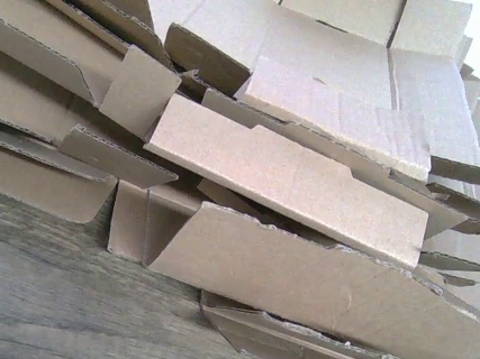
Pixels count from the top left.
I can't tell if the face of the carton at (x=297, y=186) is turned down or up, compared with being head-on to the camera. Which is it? Up.
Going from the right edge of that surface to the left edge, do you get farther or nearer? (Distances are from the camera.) Nearer.
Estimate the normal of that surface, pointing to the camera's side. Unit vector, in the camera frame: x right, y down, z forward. x=0.35, y=-0.43, z=-0.83
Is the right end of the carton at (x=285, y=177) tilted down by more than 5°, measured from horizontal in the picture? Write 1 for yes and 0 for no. 1
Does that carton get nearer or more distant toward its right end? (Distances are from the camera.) More distant.
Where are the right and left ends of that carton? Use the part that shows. (x=428, y=247) and (x=158, y=117)
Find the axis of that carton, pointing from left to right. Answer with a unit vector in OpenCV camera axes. x=0.88, y=0.44, z=0.14
